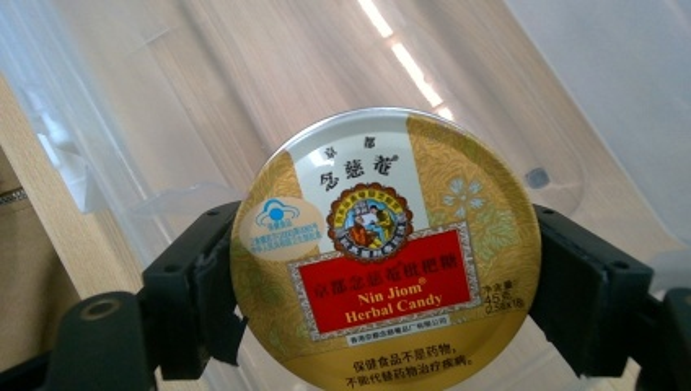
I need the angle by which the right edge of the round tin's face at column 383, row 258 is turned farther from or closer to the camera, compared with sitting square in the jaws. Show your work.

Normal (right, down, forward): x=-0.02, y=0.23, z=-0.97
Line between the fingertips: x=1.00, y=0.01, z=0.01
Result: Closer to the camera by 1°.

